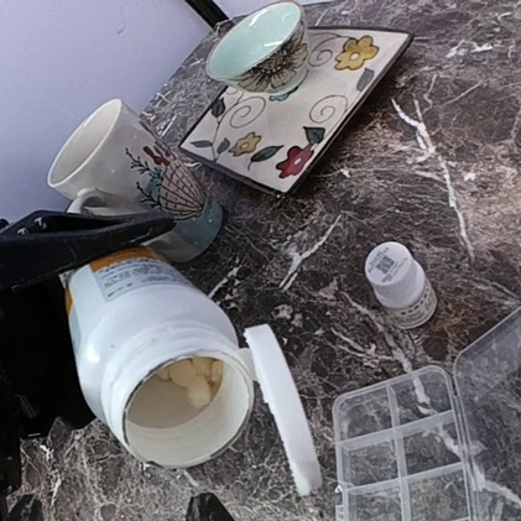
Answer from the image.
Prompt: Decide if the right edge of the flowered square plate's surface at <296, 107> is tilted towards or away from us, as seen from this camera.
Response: Towards.

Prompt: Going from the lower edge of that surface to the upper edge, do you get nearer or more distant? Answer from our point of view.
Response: More distant.

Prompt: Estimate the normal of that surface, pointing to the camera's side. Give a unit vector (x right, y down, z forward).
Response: [-0.53, -0.50, -0.68]

